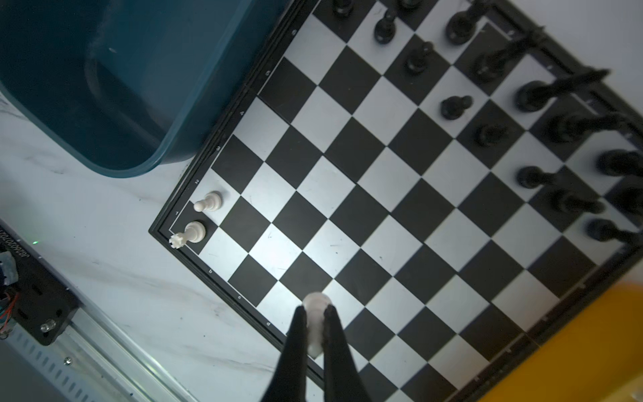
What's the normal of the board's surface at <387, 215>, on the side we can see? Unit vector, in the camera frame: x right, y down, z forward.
(-0.09, 0.17, -0.98)
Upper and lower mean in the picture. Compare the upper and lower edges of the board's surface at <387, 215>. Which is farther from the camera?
lower
